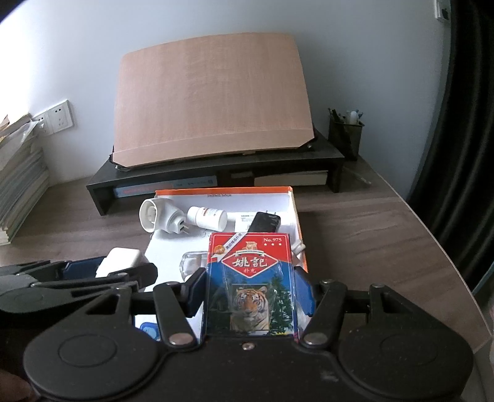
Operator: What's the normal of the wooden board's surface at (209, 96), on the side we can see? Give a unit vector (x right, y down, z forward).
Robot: (0.03, 0.03, -1.00)
